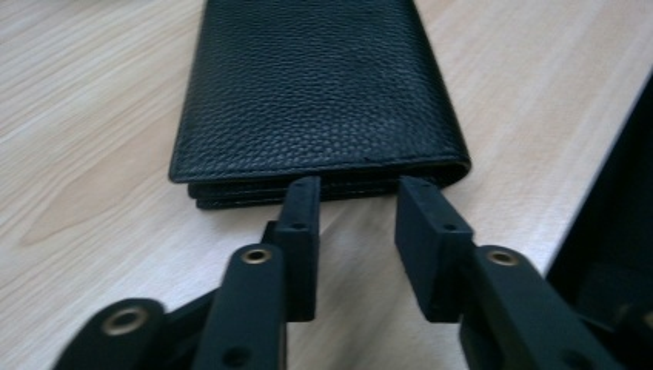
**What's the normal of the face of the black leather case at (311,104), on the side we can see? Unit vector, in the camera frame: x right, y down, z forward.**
x=-0.02, y=-0.50, z=-0.87

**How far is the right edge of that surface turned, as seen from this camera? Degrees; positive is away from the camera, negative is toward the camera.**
-5

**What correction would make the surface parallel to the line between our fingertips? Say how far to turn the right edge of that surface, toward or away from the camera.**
turn it away from the camera by 1°

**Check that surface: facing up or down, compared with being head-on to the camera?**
up

